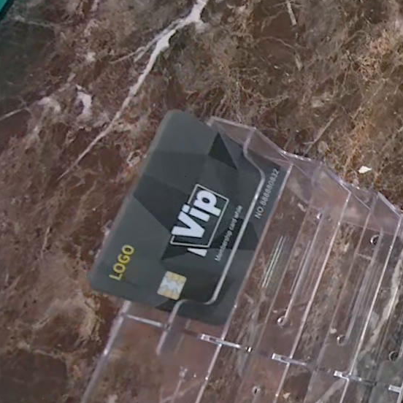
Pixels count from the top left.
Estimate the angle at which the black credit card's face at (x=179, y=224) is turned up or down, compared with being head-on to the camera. 5 degrees up
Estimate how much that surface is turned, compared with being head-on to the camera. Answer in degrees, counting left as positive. -13
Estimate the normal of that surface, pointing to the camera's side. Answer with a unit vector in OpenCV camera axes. x=0.26, y=-0.11, z=-0.96
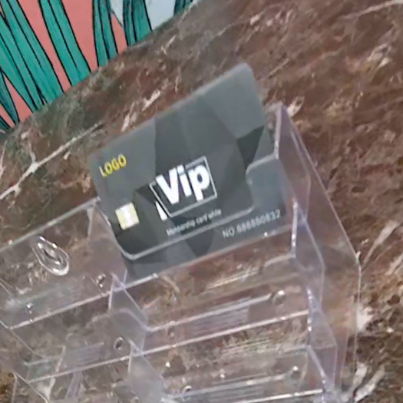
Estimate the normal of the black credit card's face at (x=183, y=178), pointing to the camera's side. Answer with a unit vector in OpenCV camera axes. x=-0.42, y=0.21, z=-0.88
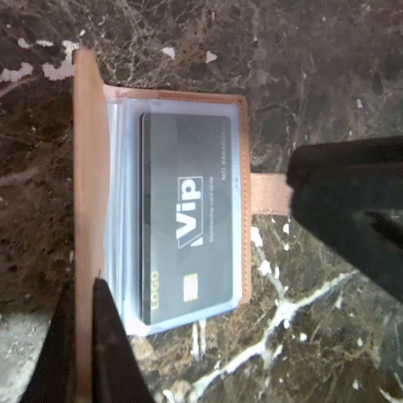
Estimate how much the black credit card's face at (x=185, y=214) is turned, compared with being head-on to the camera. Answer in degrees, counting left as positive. -43
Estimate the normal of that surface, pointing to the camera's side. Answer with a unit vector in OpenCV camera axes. x=0.71, y=0.14, z=-0.69
